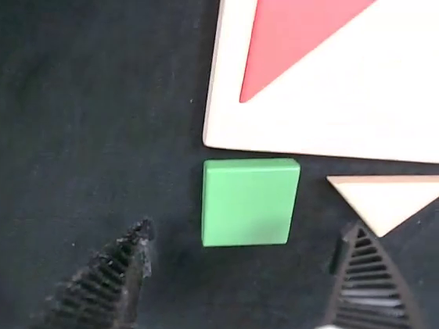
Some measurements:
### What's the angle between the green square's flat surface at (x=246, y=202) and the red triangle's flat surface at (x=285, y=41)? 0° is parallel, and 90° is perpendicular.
2 degrees

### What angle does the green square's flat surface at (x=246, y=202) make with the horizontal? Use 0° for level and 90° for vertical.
1 degree

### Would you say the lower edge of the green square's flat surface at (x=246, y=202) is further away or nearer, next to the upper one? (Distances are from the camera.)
further away

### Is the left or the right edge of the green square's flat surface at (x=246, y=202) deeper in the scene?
the right edge

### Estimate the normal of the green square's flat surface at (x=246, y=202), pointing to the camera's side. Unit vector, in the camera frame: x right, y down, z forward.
(0.17, 0.42, -0.89)

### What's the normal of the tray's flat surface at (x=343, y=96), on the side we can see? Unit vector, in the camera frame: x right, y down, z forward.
(0.19, 0.37, -0.91)

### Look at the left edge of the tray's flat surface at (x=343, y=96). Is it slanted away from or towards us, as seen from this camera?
towards us

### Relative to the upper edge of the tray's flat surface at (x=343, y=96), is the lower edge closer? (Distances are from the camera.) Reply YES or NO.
NO

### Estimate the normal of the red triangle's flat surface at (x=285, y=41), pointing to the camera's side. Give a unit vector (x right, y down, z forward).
(0.19, 0.43, -0.88)

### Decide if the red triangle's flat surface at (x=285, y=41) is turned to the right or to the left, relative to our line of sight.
to the right

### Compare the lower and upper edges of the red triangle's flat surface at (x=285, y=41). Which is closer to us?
the upper edge

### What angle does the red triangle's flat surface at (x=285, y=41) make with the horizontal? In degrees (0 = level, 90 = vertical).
2 degrees

